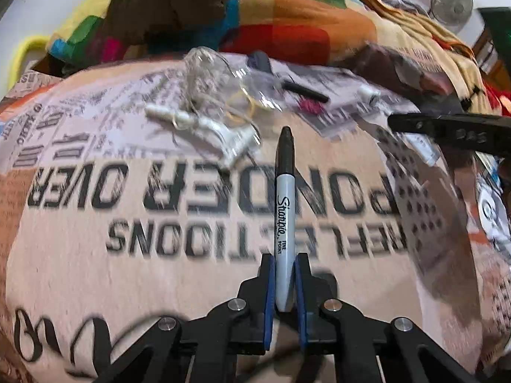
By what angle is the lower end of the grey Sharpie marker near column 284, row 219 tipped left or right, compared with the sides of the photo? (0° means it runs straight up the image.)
0°
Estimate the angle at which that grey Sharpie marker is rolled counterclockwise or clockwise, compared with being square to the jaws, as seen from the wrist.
0°
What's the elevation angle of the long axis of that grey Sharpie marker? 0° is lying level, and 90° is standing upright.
2°
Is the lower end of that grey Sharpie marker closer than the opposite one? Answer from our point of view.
yes
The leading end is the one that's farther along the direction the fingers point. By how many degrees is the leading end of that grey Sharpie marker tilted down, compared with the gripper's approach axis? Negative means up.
-48
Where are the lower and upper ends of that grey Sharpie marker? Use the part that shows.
column 285, row 311 and column 284, row 126
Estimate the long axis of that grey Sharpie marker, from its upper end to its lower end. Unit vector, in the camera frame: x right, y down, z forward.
x=-0.06, y=0.86, z=-0.50
